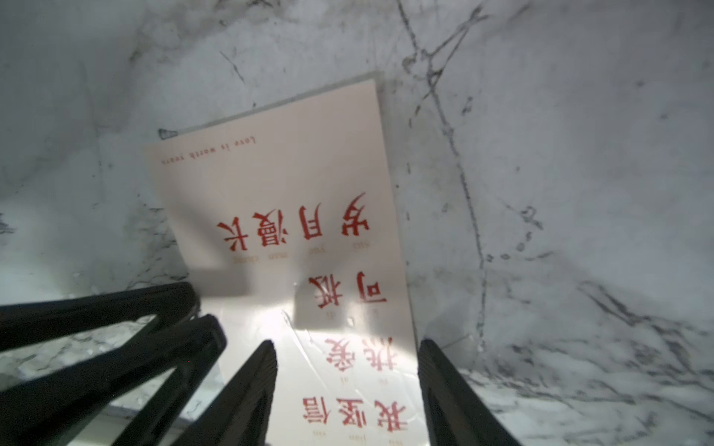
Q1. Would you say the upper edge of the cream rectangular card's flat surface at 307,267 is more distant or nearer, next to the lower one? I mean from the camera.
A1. nearer

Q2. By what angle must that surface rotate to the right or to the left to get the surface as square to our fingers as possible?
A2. turn it to the right by 12 deg

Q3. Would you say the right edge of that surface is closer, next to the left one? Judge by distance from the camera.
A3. yes

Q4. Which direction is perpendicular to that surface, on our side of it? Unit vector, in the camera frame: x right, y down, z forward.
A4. x=-0.17, y=0.22, z=-0.96

